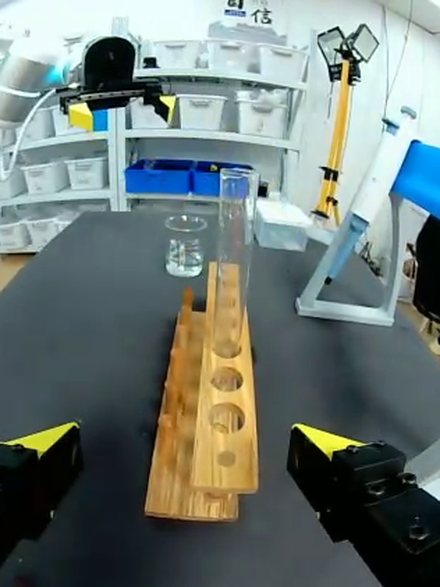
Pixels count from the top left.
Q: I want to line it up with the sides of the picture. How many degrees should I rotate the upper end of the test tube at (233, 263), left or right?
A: Turn it 4 degrees left
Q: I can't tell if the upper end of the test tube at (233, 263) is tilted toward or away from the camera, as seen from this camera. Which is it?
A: Toward
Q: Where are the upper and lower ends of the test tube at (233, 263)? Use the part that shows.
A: (237, 168) and (225, 358)
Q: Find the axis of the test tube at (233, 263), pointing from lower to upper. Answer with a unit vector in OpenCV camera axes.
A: x=0.05, y=-0.86, z=-0.51
